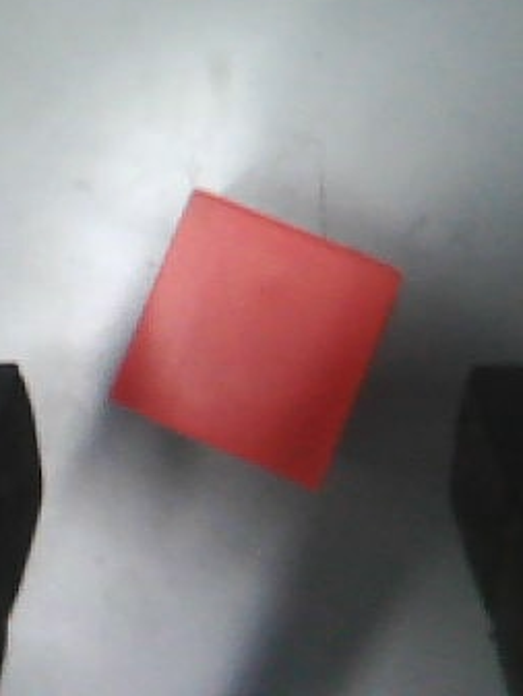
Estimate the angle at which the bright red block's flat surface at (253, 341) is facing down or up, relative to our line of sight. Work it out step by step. Normal (right, down, forward): (-0.04, 0.04, -1.00)
Result: 2° down.
